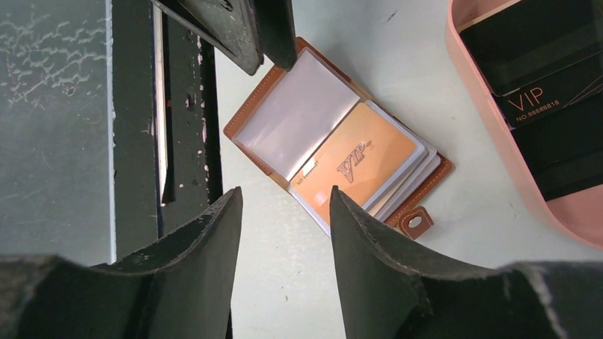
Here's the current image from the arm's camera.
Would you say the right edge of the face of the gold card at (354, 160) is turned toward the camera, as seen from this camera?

Yes.

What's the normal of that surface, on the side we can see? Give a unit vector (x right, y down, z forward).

[-0.37, -0.11, -0.92]

